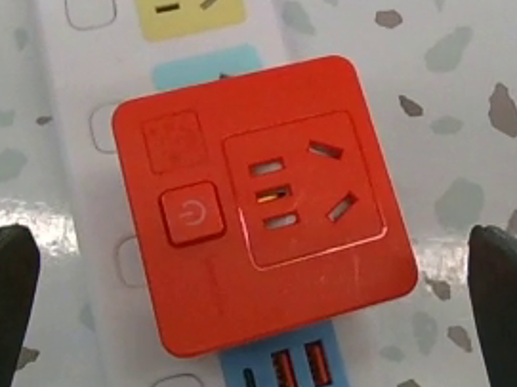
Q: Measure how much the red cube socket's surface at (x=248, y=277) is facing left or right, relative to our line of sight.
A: 4° right
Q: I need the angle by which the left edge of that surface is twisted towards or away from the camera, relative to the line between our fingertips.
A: 6° towards the camera
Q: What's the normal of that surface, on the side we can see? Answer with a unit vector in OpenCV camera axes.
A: (0.08, -0.19, -0.98)
